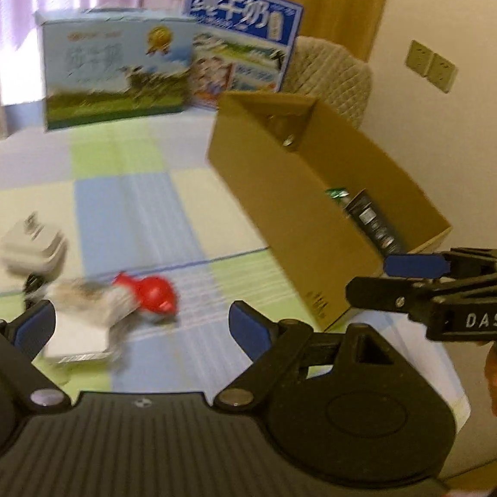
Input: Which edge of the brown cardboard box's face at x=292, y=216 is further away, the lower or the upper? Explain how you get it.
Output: Normal (right, down, forward): (-0.82, 0.22, -0.52)
Result: Lower.
